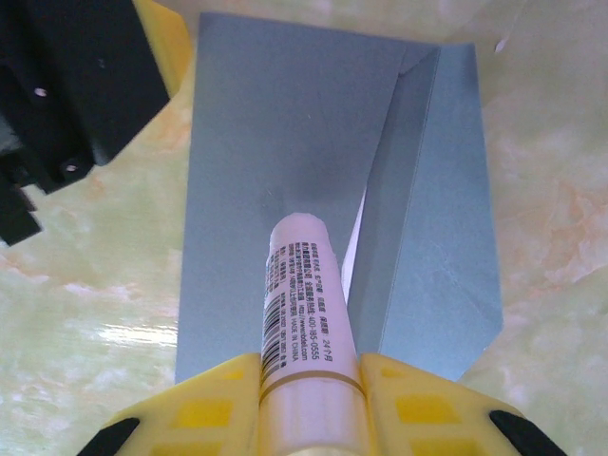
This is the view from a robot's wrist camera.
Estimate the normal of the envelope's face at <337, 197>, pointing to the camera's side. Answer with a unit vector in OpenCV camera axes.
[-0.03, 0.21, -0.98]

